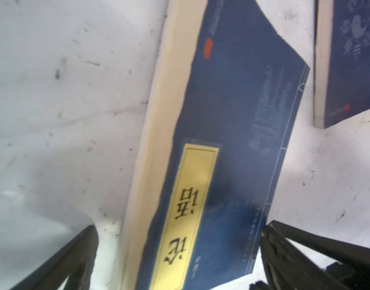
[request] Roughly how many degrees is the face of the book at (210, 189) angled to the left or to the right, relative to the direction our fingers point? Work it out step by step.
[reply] Normal (right, down, forward): [0.50, 0.20, -0.84]
Fingers: [-0.04, -0.46, 0.89]
Result: Right by 28°.
